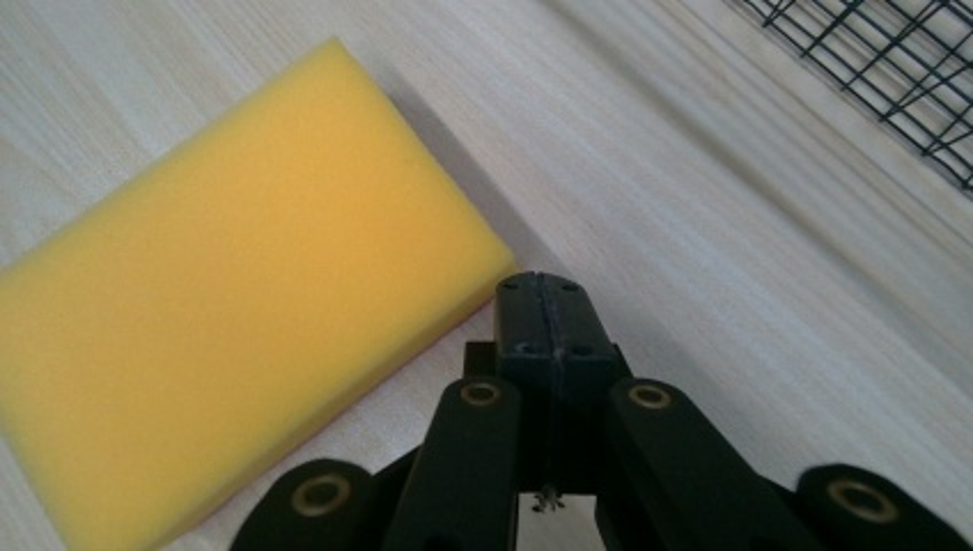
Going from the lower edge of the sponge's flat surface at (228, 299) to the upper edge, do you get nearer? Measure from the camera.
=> no
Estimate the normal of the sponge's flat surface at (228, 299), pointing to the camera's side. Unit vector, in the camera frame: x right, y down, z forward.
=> (-0.06, -0.17, -0.98)
